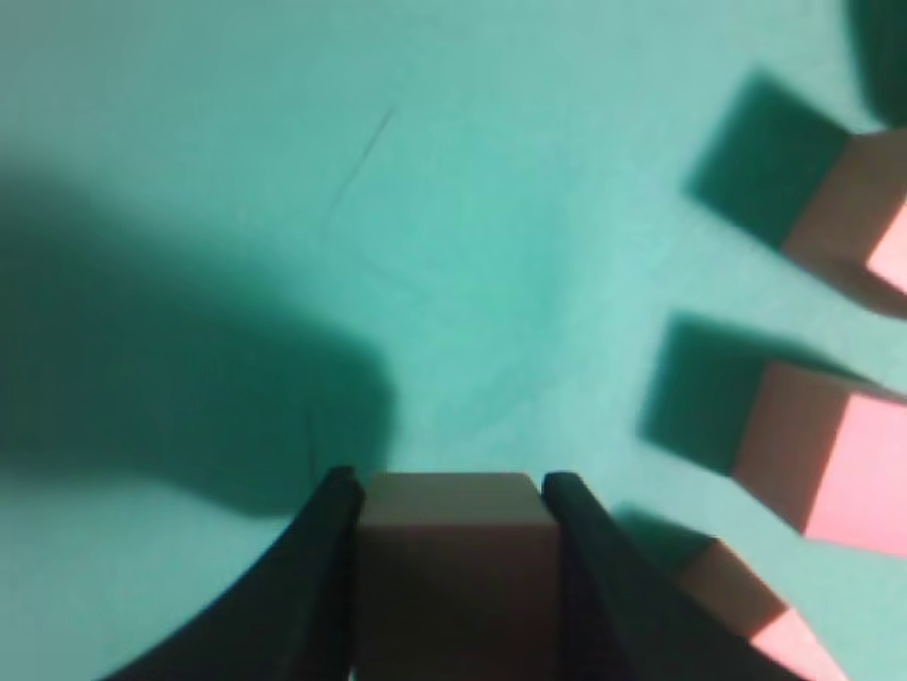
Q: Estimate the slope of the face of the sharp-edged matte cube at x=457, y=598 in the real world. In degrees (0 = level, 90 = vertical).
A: 9°
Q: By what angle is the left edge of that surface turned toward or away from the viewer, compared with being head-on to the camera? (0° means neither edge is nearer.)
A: 3° toward
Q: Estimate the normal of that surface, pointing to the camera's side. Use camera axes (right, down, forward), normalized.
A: x=0.04, y=0.04, z=-1.00
